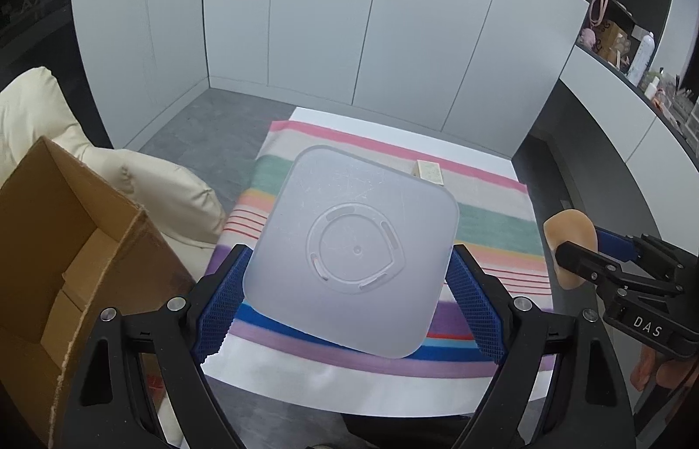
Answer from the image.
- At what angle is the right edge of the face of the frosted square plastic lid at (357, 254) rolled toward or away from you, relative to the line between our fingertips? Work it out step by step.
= Normal (right, down, forward): x=0.05, y=-0.16, z=-0.99
Line between the fingertips: x=1.00, y=0.00, z=0.02
Result: away by 2°
